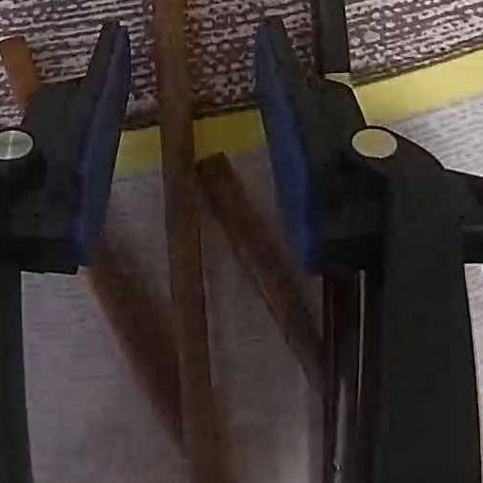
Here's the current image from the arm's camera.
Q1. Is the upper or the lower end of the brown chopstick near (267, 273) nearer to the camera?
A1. Upper

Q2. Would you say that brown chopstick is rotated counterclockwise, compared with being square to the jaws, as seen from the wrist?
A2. Yes

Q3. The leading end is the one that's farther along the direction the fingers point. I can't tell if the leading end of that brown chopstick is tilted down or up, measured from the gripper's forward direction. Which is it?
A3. Up

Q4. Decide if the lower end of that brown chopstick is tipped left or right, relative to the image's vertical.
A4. Right

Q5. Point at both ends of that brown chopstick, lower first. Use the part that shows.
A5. (331, 386) and (206, 156)

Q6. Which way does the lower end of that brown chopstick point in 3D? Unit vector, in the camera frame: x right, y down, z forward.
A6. x=0.44, y=0.89, z=0.14

